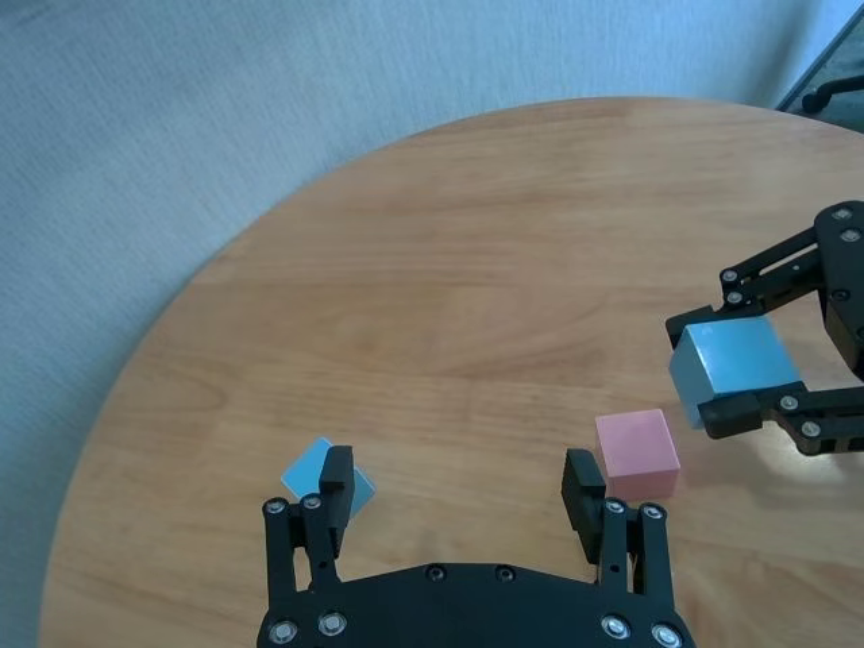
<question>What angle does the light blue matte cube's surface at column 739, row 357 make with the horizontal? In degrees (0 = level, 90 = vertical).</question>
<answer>8 degrees</answer>
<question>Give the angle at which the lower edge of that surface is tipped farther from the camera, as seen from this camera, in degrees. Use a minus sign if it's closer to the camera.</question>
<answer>-34</answer>
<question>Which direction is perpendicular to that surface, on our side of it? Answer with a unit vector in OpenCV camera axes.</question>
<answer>[-0.15, -0.58, -0.80]</answer>
